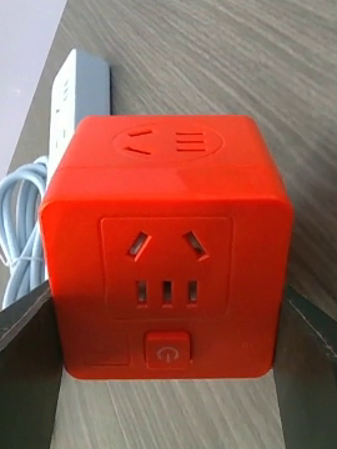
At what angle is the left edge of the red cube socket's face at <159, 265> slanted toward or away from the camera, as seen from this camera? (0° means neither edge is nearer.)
Away by 2 degrees.
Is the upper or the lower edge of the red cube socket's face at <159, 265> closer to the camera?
Upper.
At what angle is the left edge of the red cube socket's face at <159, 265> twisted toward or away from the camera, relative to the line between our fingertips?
Toward by 1 degree.
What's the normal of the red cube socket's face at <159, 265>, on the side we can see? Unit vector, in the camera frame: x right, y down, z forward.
x=-0.01, y=0.44, z=-0.90
